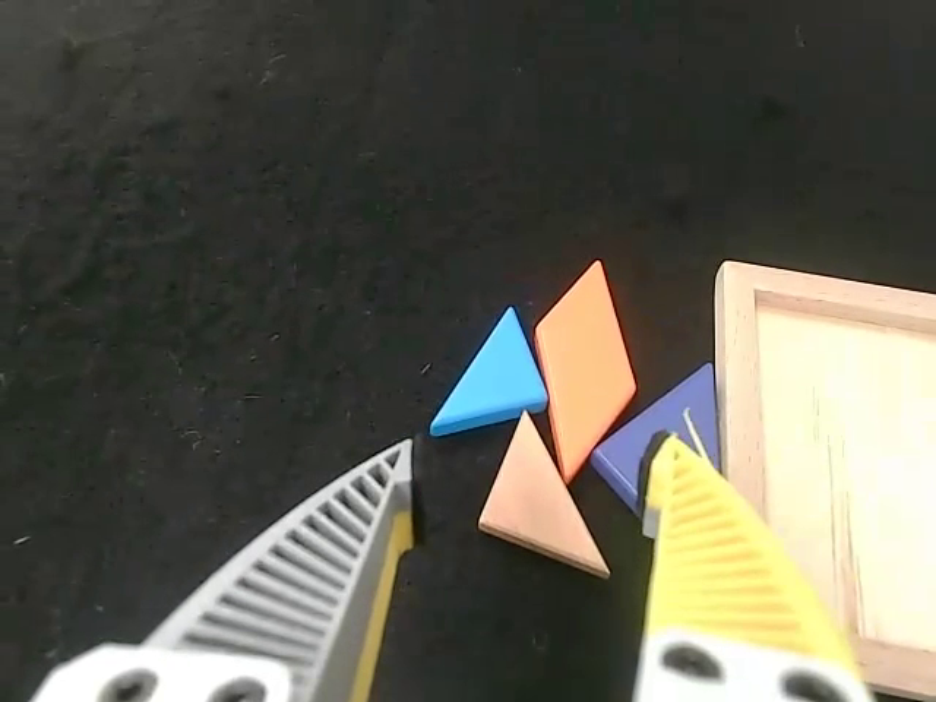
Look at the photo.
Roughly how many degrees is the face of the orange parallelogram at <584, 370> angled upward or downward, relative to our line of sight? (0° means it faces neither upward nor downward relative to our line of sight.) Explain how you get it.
Normal (right, down, forward): (0.04, -0.48, -0.88)
Result: 27° upward
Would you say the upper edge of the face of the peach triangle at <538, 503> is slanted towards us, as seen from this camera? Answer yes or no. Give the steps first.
Normal (right, down, forward): (0.04, -0.43, -0.90)
Result: no
